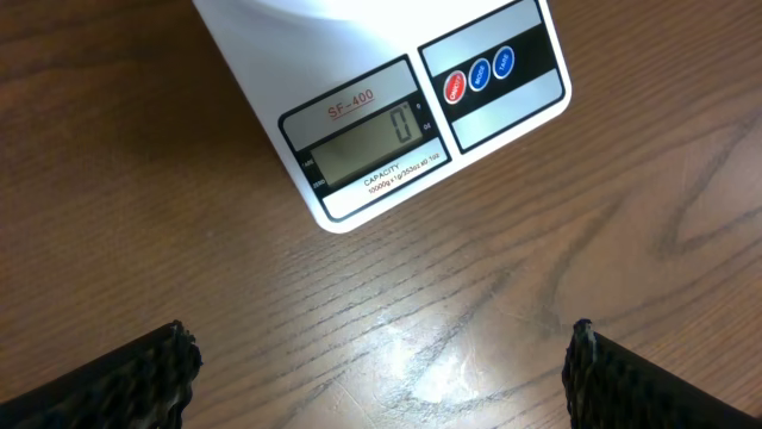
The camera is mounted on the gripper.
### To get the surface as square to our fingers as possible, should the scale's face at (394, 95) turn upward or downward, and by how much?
Turn it 15 deg downward.

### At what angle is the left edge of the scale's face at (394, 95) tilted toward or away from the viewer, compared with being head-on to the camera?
16 deg toward the viewer.

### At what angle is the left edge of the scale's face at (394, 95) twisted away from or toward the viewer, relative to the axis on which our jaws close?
14 deg toward the viewer.

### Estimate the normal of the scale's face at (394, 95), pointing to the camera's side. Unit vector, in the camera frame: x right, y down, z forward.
x=0.24, y=0.19, z=-0.95

